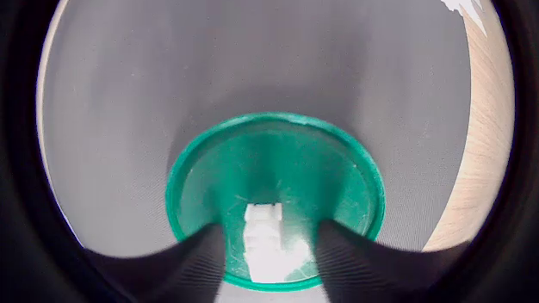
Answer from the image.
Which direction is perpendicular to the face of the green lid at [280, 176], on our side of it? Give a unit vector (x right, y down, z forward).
(-0.04, 0.15, -0.99)

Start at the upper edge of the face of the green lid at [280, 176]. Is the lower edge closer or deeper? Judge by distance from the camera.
Deeper

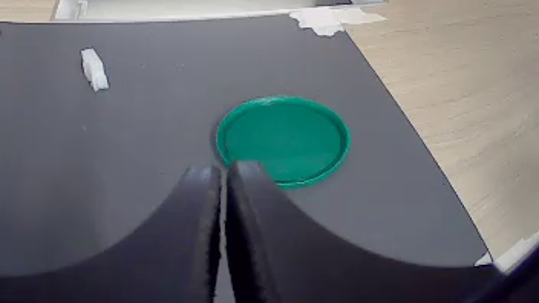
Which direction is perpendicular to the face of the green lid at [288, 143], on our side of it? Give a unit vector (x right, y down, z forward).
(0.07, -0.64, -0.77)

